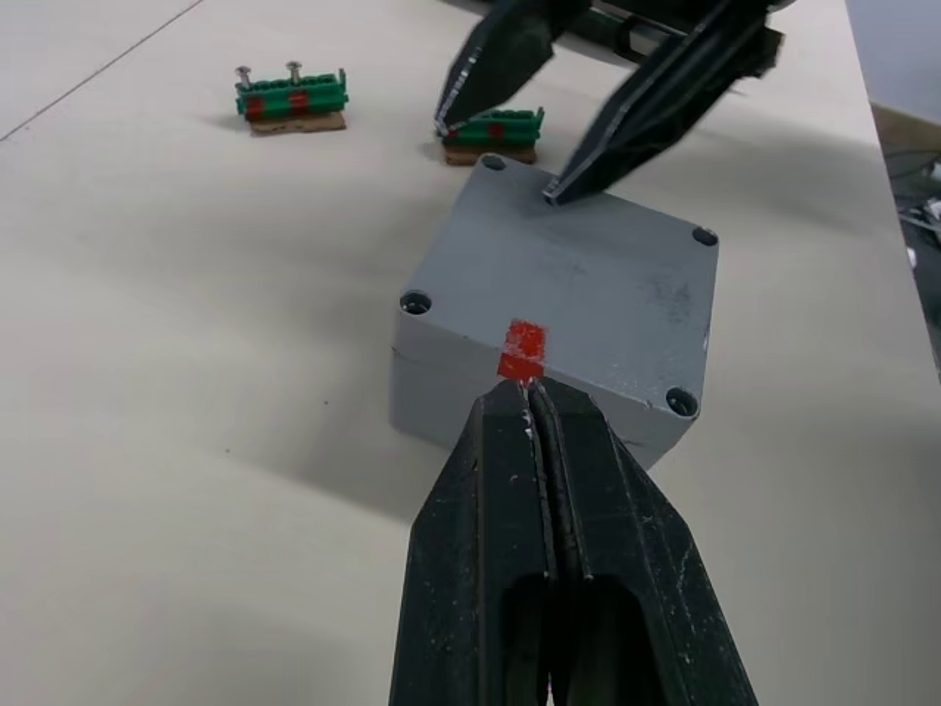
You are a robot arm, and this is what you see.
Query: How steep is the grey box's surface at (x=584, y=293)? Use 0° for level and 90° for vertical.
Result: 1 degree
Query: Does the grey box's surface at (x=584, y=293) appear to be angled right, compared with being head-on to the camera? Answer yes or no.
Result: Yes
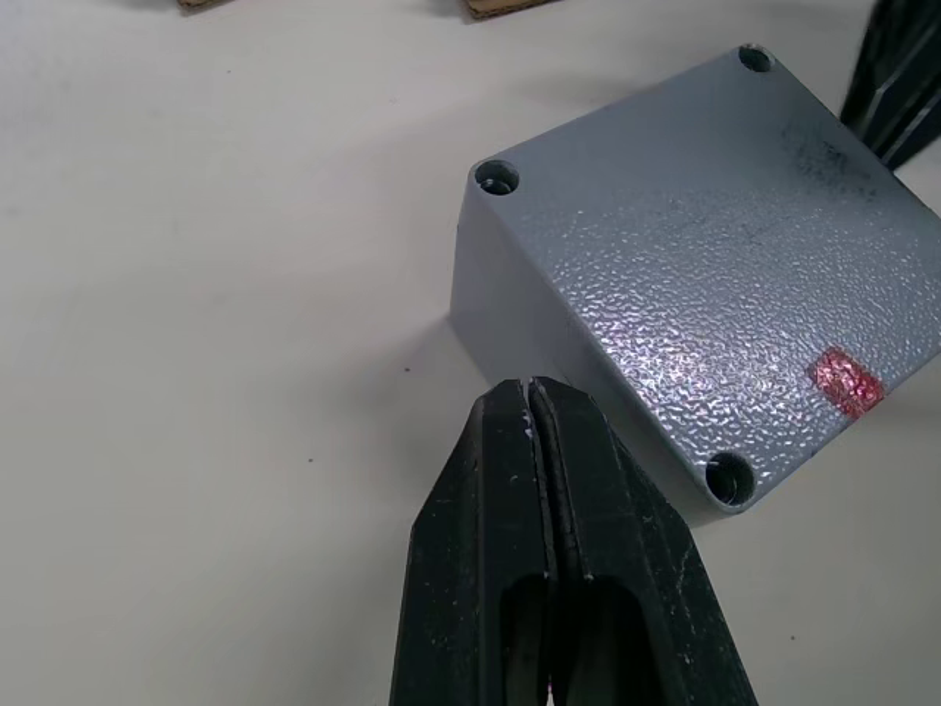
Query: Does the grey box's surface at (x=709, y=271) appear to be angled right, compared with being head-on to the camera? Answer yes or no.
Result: Yes
